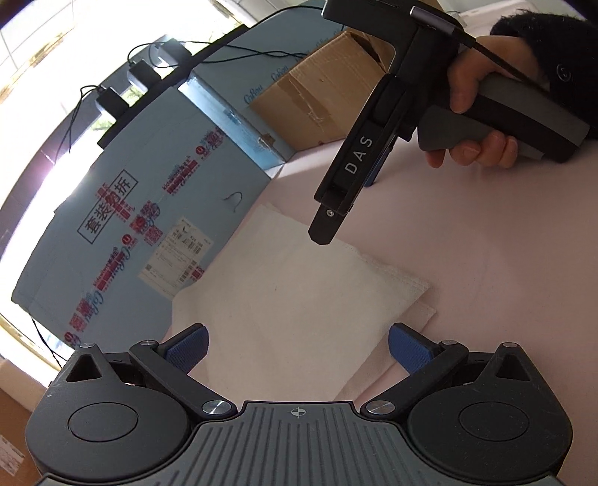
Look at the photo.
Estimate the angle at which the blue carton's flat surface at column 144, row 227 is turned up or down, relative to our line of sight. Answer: 3° up
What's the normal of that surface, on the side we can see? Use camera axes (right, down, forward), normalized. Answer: (0.55, 0.00, -0.83)
